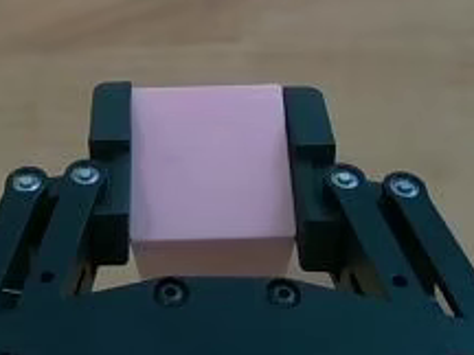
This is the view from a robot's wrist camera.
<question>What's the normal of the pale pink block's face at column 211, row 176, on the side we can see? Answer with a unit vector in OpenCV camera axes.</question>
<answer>(0.03, -0.51, -0.86)</answer>
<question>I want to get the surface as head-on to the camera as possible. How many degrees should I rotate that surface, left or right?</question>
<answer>Turn it 1° left</answer>
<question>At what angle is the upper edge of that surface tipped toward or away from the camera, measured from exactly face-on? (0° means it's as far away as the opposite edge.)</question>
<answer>31° away</answer>
